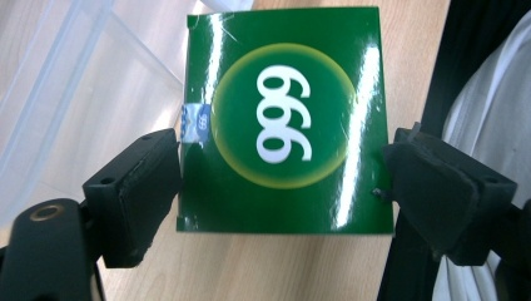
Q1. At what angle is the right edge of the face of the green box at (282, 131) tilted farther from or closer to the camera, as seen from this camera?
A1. 2° closer to the camera

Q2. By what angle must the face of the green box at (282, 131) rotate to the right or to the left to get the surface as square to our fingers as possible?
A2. turn it 6° to the right

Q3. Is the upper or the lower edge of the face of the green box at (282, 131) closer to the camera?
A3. the lower edge

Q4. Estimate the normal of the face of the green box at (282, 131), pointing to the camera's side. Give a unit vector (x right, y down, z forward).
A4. x=-0.09, y=-0.14, z=-0.99

